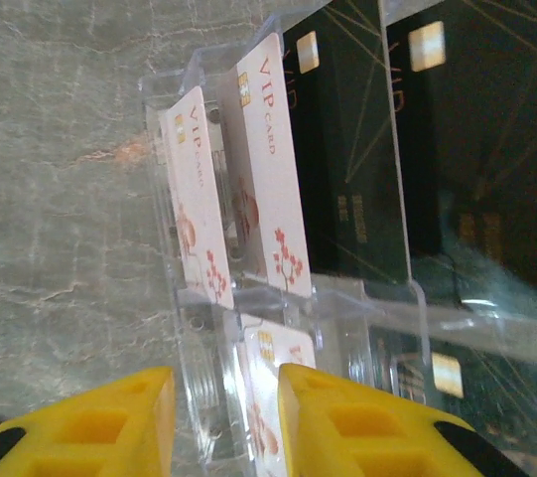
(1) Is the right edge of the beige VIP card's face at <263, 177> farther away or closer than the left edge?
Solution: closer
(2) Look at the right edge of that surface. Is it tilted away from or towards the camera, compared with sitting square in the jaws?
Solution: towards the camera
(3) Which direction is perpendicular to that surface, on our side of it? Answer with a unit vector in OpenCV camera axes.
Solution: [-0.87, 0.18, -0.46]
